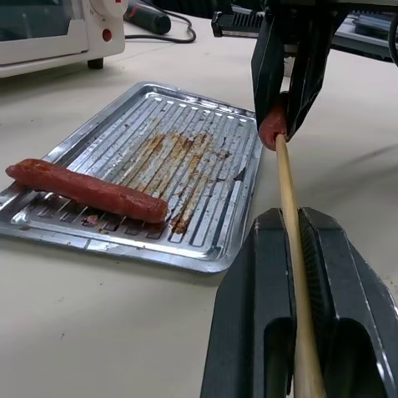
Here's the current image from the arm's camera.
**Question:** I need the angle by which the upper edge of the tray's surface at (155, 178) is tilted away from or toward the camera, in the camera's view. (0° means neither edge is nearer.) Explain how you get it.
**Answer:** Normal (right, down, forward): (0.07, -0.78, -0.63)
Result: 54 deg away from the camera

